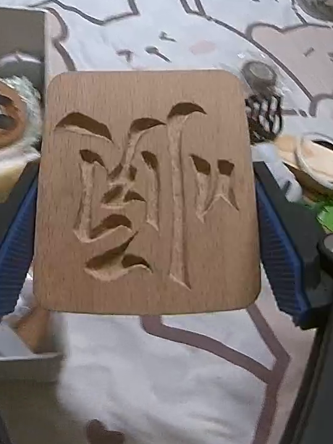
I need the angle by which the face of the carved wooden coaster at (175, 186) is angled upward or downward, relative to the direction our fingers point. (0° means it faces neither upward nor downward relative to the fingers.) 43° up.
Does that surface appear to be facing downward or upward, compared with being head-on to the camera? Up.
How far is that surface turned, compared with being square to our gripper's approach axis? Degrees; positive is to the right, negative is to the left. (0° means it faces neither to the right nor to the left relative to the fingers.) -1
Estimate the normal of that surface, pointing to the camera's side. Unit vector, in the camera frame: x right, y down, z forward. x=0.06, y=-0.09, z=-0.99
